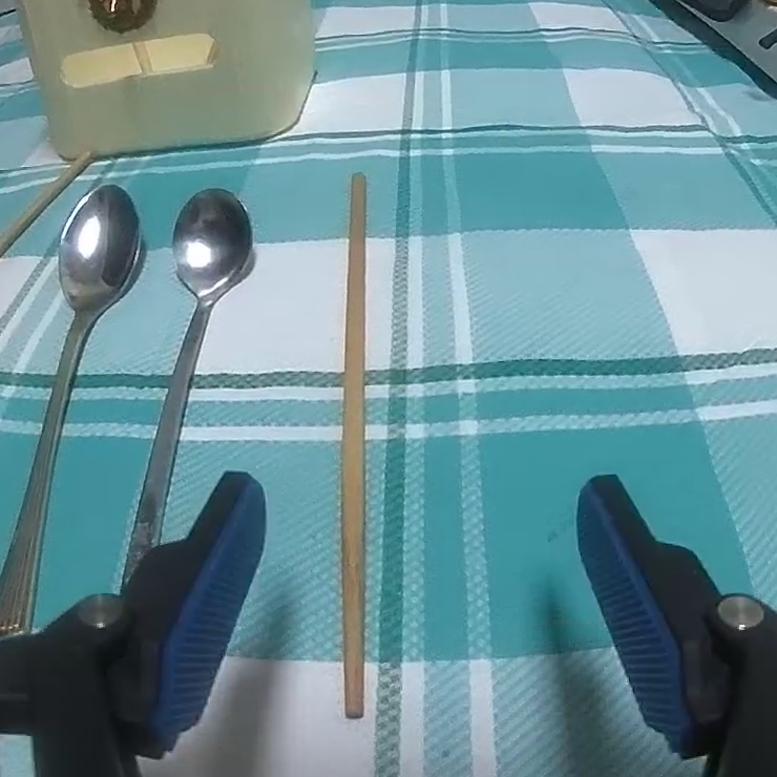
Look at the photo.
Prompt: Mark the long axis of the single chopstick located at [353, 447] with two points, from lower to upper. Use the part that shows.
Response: [355, 718] and [360, 173]

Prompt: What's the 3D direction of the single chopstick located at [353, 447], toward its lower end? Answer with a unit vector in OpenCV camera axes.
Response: x=0.02, y=0.75, z=-0.66

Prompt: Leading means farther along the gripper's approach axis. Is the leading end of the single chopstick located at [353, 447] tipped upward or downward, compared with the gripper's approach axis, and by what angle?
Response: 27° up

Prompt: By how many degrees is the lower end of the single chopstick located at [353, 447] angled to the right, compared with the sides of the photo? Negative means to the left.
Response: -1

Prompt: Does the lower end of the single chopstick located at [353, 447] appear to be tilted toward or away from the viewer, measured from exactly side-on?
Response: toward

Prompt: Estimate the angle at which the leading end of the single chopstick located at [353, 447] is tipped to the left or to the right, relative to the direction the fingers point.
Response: 4° left

